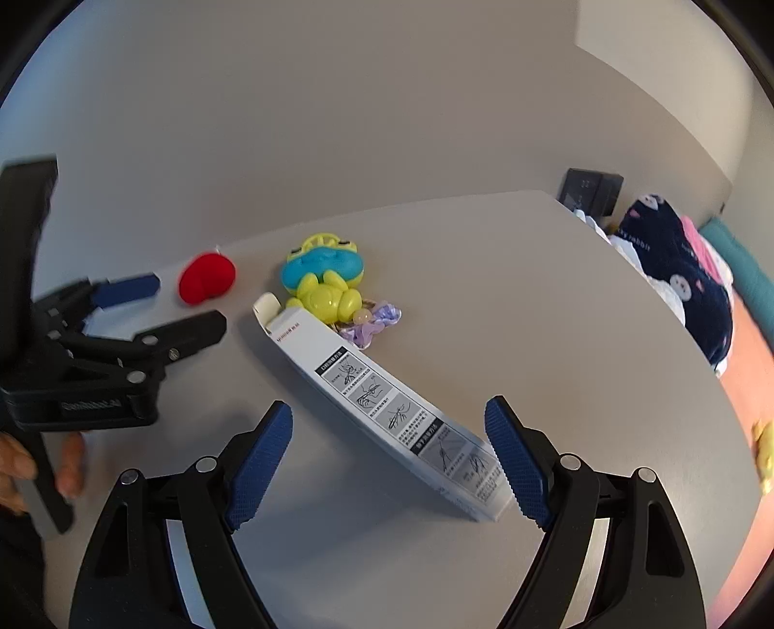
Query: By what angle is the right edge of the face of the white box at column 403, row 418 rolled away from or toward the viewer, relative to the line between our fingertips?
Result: 2° toward
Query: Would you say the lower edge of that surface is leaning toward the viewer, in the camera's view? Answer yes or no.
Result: Yes
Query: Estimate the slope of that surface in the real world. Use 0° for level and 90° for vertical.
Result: 4°
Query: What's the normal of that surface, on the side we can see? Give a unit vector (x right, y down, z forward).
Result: [-0.03, -0.61, -0.79]
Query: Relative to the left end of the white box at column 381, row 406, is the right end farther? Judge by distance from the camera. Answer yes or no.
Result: No
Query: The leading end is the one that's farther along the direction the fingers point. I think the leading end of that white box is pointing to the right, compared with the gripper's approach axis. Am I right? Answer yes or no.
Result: No
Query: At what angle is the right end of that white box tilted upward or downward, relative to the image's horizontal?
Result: 39° down
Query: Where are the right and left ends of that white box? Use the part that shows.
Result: column 510, row 503 and column 259, row 297
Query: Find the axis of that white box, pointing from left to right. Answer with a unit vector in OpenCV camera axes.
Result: [0.75, 0.51, -0.42]
